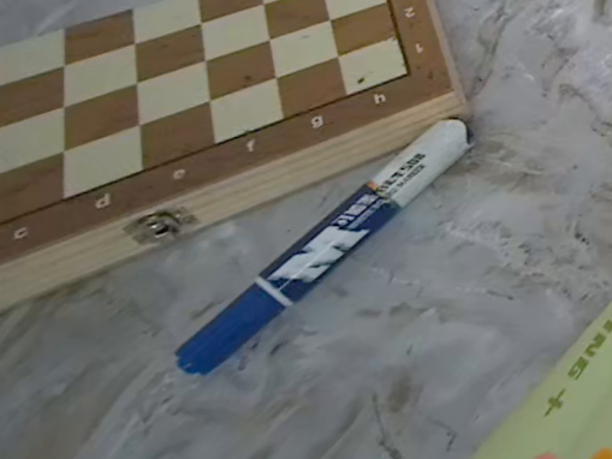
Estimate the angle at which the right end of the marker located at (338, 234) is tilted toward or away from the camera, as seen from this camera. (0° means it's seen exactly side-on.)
0 degrees.
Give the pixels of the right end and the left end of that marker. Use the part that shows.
(465, 124) and (182, 370)
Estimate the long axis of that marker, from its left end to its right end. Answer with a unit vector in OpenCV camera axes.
(0.72, -0.69, -0.01)
